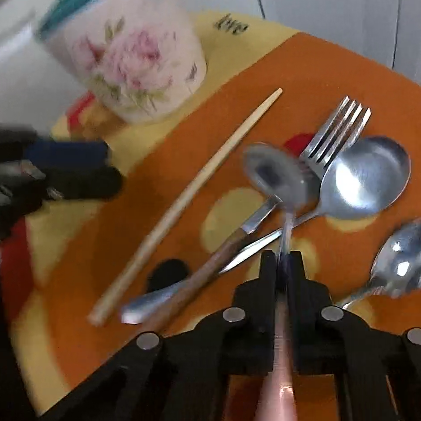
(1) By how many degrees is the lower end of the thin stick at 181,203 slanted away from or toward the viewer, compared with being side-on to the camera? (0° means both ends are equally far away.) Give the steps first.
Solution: Ends: lower 93,325; upper 281,88
Axis, upper to lower (right, down, forward): x=-0.62, y=0.78, z=-0.06
Result: toward the viewer by 1°
